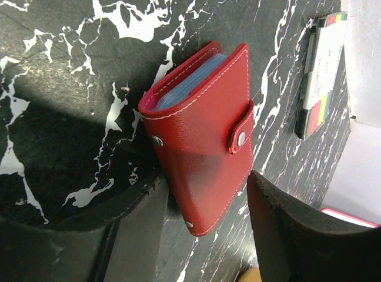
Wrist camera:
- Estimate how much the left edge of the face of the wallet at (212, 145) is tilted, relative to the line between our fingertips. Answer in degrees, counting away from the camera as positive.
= -55
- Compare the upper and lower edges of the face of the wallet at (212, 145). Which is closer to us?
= upper
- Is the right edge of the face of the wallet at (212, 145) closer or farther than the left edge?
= farther
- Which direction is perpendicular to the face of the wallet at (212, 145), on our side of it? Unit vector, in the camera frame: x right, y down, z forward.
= (0.78, 0.30, -0.55)
